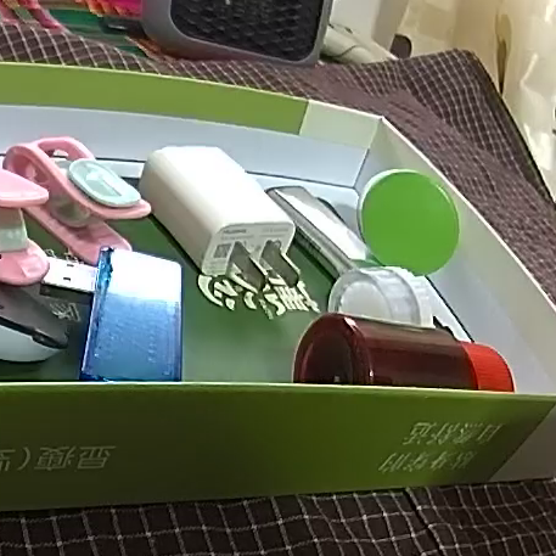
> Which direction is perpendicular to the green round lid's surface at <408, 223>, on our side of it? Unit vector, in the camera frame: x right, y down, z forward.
(-0.04, 0.17, -0.99)
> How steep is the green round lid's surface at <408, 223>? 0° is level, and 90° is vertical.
70 degrees.
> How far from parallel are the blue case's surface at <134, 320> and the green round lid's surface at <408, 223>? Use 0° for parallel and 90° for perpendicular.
69 degrees.
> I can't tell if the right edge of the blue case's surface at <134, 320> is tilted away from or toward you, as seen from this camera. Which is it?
Away from me.
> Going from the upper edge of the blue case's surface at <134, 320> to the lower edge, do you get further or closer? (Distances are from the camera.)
Closer.
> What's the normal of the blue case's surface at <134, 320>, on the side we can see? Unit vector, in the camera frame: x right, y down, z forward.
(0.38, -0.77, -0.51)
